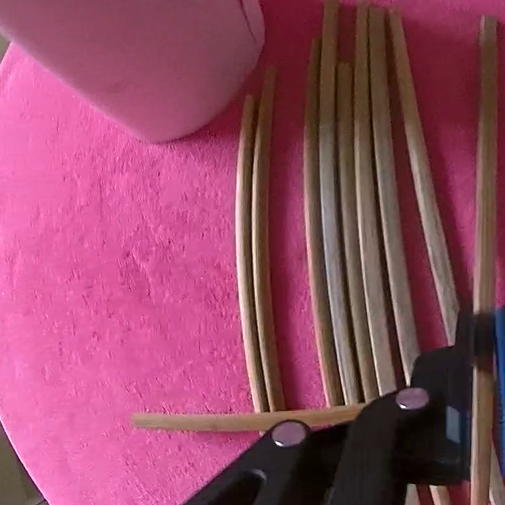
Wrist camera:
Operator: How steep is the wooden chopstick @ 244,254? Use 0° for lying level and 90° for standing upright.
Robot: 0°
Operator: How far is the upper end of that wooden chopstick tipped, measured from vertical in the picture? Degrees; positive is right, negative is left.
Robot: -2
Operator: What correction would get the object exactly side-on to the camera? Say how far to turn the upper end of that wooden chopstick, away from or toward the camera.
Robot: turn it 5° toward the camera
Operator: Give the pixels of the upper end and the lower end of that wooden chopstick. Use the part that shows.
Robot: 250,95 and 262,411
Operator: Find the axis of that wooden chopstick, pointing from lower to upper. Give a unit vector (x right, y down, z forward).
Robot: x=-0.03, y=-1.00, z=0.09
